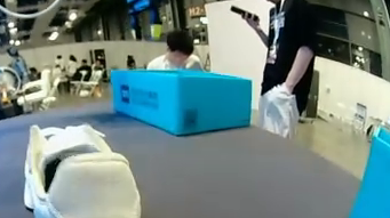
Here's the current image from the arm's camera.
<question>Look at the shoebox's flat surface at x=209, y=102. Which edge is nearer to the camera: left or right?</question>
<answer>The left edge</answer>
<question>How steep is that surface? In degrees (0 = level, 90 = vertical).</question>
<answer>90°</answer>
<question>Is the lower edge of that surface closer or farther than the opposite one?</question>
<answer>Farther</answer>
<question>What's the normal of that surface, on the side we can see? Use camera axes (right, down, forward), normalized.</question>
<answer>x=0.67, y=0.19, z=-0.72</answer>
